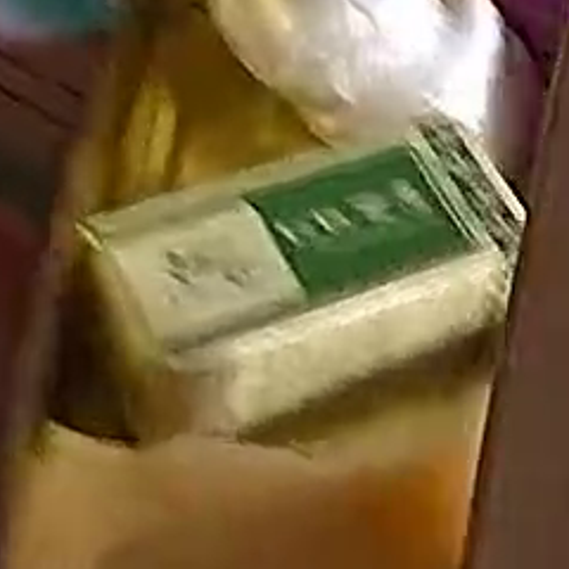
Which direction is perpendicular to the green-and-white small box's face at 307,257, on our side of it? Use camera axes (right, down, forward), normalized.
(0.14, -0.56, -0.82)
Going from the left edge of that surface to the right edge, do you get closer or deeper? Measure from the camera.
deeper
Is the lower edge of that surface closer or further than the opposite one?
closer
